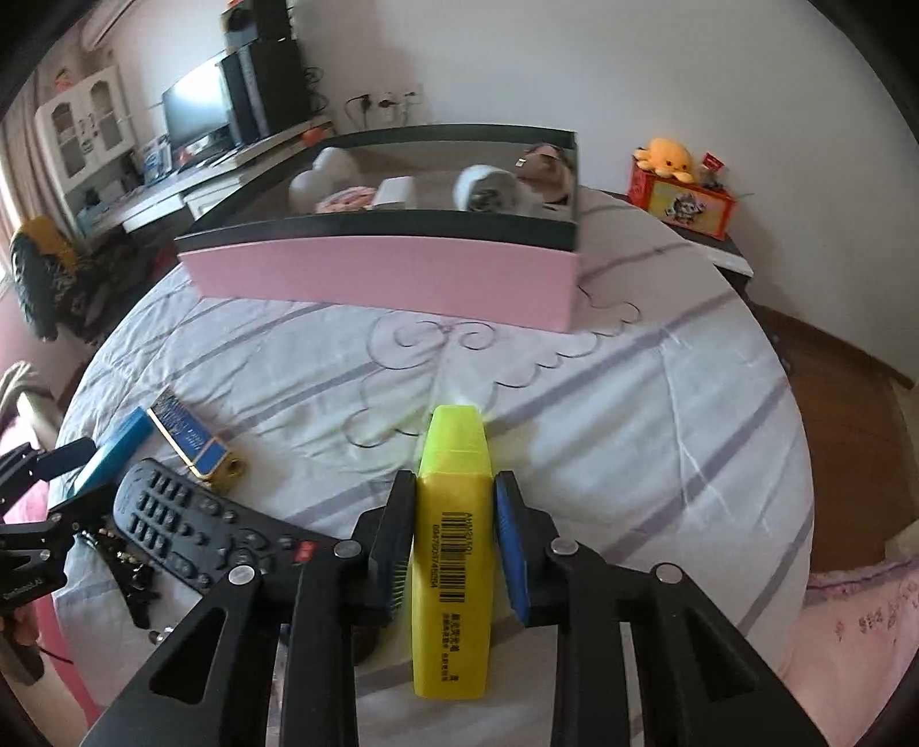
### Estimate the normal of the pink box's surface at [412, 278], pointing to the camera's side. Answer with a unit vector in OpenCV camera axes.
(-0.28, 0.72, -0.64)

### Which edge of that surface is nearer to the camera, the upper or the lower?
The upper edge.

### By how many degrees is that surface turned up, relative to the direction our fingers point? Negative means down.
-37

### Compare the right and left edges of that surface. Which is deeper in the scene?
The left edge.

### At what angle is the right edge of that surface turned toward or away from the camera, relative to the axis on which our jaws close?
Toward the camera by 17°.

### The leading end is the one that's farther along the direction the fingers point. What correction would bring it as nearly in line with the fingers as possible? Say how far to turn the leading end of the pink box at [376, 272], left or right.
Turn it right by 74°.

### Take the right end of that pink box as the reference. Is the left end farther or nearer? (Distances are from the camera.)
Farther.

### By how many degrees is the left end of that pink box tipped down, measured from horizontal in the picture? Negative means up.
-3

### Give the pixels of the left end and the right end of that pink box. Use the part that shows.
[179, 275] and [575, 296]

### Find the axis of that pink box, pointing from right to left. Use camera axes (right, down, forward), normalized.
(-0.96, -0.17, 0.22)

